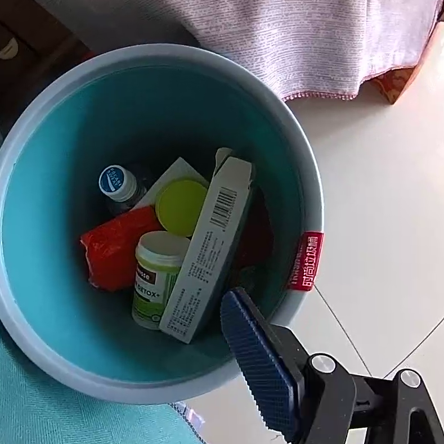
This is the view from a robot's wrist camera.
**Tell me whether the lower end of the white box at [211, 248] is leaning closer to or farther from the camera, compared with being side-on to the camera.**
Farther

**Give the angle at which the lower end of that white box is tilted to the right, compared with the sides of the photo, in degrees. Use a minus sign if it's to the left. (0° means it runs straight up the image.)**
-20

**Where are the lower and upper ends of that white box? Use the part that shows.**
[175, 339] and [241, 156]

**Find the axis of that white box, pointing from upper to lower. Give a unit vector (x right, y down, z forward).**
x=-0.32, y=0.93, z=0.18

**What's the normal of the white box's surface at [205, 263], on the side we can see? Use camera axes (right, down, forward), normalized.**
x=-0.30, y=0.09, z=-0.95

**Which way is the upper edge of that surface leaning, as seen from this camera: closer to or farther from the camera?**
Closer

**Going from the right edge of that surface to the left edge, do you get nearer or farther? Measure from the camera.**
Farther

